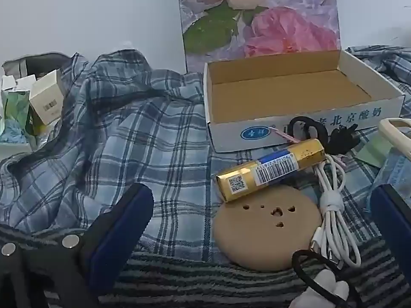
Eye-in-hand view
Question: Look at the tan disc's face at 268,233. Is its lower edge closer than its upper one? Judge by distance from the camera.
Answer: yes

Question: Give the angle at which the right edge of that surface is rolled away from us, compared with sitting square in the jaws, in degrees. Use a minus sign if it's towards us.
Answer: -3

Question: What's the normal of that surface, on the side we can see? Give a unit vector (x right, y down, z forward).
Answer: x=-0.16, y=-0.79, z=-0.59

